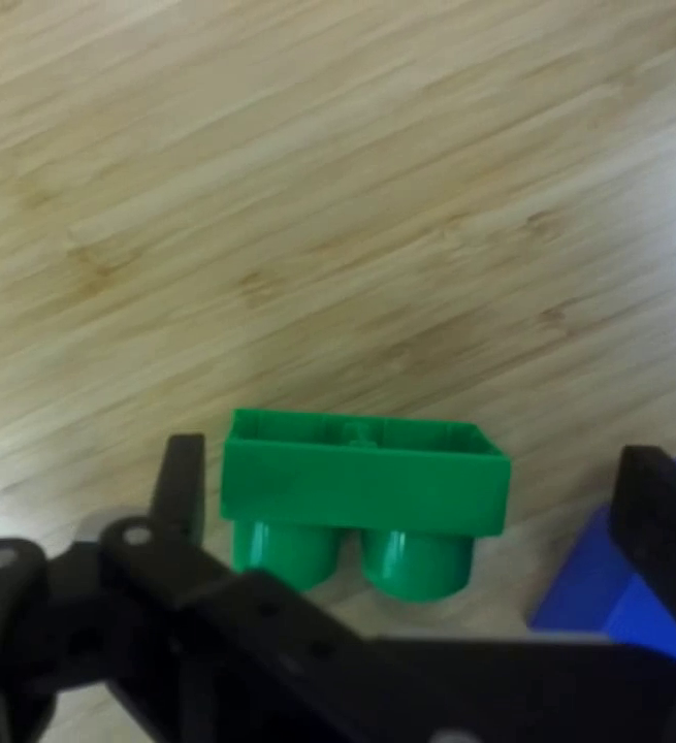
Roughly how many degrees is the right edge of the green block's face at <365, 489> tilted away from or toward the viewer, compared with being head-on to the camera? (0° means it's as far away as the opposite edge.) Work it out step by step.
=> Normal (right, down, forward): [0.06, 0.14, -0.99]
Result: 5 degrees away
